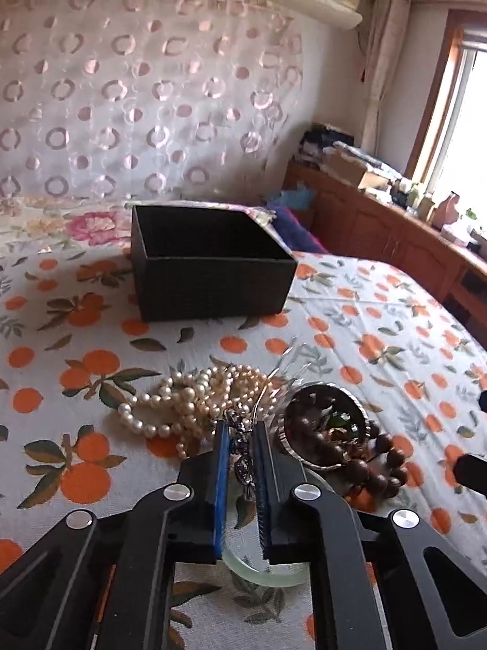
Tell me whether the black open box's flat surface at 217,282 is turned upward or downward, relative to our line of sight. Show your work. Normal (right, down, forward): (0.35, 0.64, -0.68)
Result: Down
